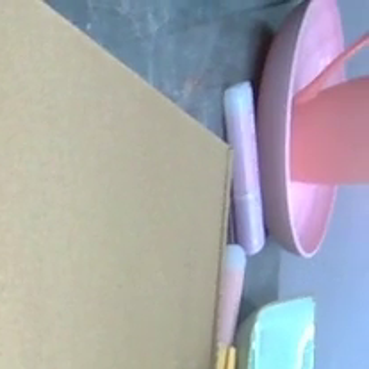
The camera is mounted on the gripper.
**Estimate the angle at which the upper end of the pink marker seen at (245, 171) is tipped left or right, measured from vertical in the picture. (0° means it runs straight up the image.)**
Left by 5 degrees.

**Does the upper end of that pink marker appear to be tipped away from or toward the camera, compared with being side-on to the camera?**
Toward the camera.

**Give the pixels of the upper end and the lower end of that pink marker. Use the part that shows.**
(238, 83) and (252, 254)

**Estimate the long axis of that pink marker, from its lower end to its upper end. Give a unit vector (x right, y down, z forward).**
[-0.17, -0.97, -0.18]

